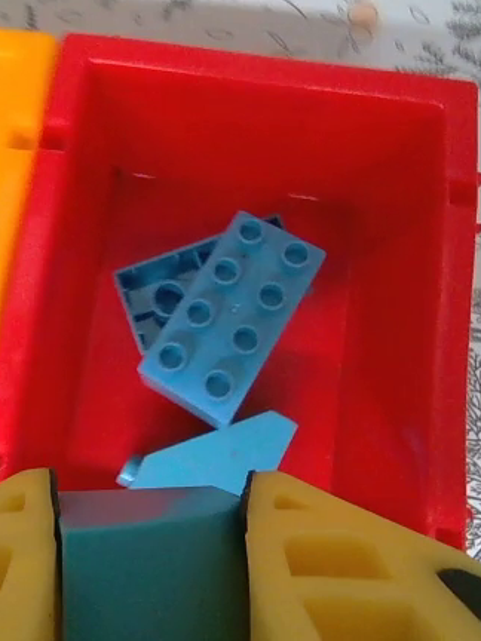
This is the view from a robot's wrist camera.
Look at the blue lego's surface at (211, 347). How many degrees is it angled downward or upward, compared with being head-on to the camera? Upward by 9°
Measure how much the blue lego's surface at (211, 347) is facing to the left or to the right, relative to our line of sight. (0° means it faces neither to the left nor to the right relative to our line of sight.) To the right by 6°
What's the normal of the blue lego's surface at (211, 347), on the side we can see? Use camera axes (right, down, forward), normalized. [0.15, -0.20, -0.97]
